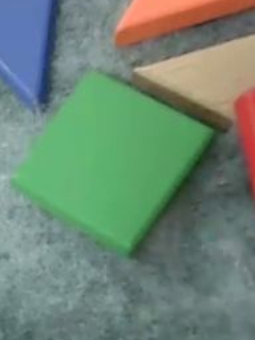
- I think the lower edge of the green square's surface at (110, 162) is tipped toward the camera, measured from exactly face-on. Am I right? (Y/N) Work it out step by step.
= Normal (right, down, forward): [0.01, -0.38, -0.92]
Result: Y
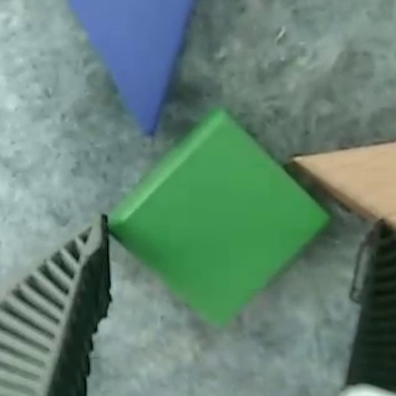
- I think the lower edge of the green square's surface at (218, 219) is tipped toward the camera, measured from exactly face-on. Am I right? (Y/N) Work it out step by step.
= Normal (right, down, forward): [0.10, 0.26, -0.96]
Result: N
